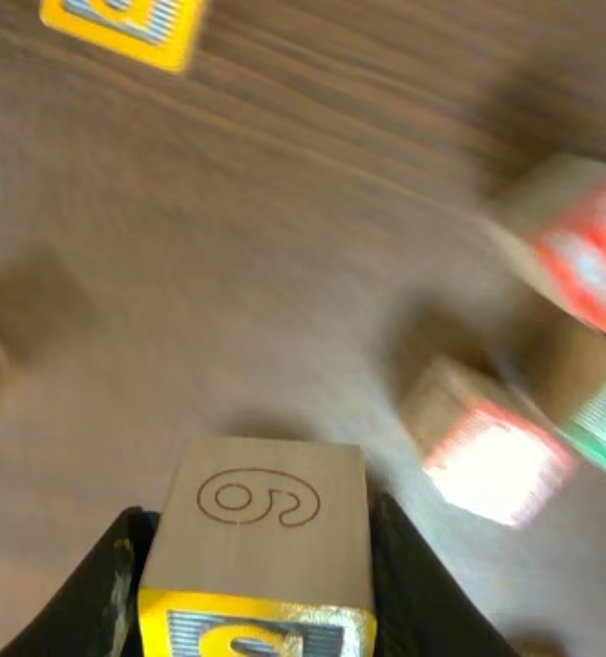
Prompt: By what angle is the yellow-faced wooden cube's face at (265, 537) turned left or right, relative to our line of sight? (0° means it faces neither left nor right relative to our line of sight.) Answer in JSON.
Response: {"direction": "right", "degrees": 2}

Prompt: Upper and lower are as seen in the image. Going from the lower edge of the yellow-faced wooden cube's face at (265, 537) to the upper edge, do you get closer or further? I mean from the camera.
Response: further

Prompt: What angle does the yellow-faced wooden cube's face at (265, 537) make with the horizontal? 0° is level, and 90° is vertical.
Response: 84 degrees

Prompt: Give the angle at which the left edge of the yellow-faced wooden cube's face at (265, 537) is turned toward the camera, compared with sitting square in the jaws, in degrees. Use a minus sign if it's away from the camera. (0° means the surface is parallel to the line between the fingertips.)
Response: 0

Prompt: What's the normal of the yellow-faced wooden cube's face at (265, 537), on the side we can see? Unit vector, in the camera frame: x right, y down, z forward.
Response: (0.05, -0.86, -0.51)

